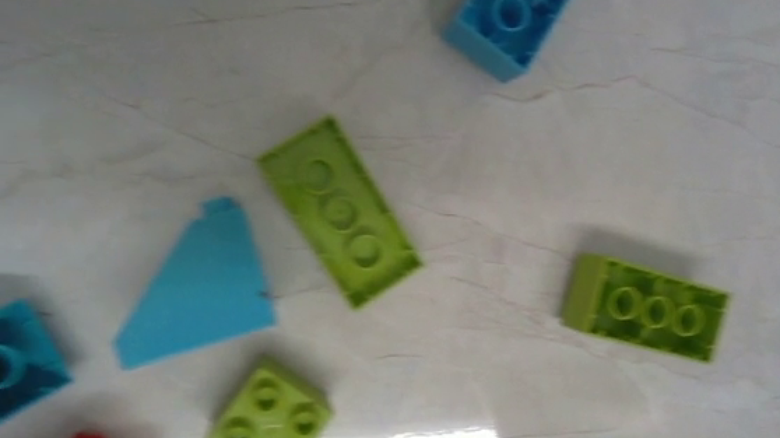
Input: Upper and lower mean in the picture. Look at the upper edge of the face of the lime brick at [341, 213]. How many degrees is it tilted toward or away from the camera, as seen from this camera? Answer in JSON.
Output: {"direction": "toward", "degrees": 1}
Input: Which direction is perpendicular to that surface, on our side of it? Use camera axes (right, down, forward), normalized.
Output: [0.21, 0.03, -0.98]
